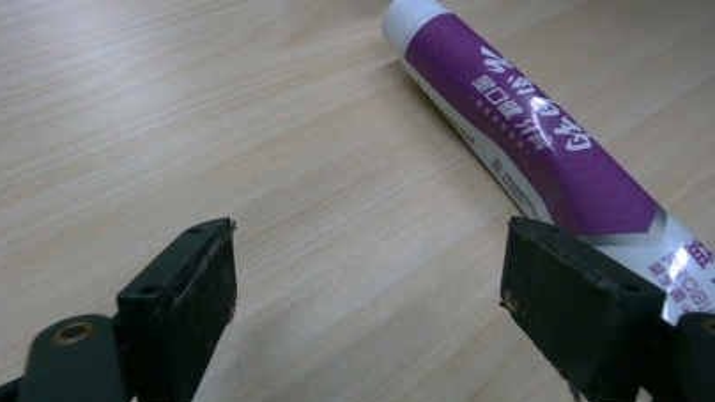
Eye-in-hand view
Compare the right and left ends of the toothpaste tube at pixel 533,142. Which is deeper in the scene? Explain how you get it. Ends: right 714,312; left 389,7
Axis, left to right (right, down, forward): [0.52, 0.74, -0.42]
Result: Left.
